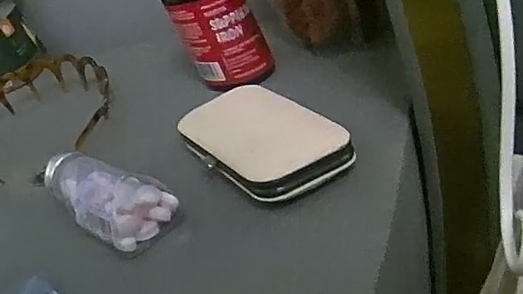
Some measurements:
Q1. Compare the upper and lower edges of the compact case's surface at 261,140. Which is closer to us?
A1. The lower edge.

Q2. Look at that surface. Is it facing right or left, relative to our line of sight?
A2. Left.

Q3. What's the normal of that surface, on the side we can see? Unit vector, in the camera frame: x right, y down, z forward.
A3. (-0.30, -0.83, -0.47)

